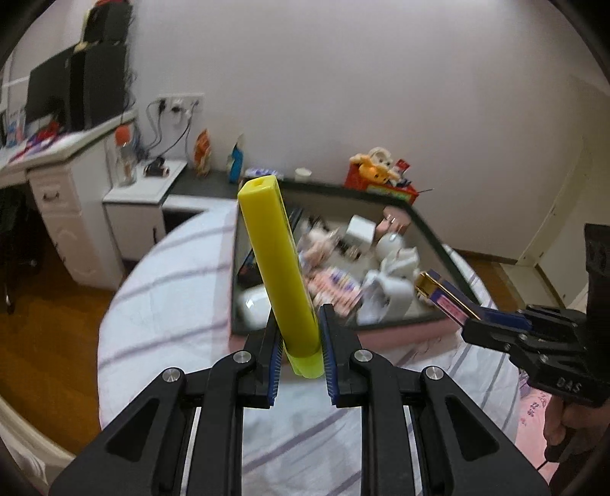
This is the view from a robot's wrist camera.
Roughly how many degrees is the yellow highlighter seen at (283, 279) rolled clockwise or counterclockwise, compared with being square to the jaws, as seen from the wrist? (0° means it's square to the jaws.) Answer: 13 degrees counterclockwise
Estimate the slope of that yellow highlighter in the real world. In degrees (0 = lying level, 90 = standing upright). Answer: 56 degrees
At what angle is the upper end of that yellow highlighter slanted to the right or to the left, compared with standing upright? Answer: 30 degrees to the left
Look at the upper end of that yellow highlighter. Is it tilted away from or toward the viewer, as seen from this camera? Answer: Toward the viewer
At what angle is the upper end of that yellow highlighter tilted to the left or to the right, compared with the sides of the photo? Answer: 15 degrees to the left
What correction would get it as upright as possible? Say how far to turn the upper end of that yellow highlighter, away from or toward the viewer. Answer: Turn it 20 degrees toward the viewer
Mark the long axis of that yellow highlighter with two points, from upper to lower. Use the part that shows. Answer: (257, 178) and (312, 378)
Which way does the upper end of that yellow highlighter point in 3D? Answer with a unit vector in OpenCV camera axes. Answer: (-0.21, -0.93, -0.30)
